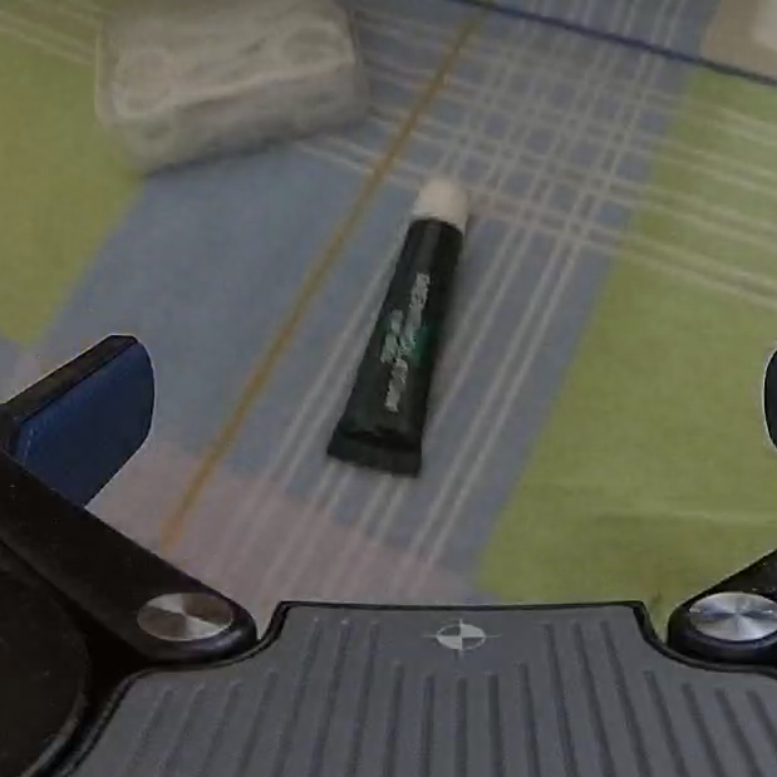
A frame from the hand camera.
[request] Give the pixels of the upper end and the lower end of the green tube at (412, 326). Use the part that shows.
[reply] (450, 180) and (374, 470)
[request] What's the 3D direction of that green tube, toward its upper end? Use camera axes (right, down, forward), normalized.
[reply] x=0.25, y=-0.93, z=0.28
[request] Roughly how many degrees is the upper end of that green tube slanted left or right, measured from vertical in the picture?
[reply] 15° right.
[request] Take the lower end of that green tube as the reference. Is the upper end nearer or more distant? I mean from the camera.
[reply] More distant.
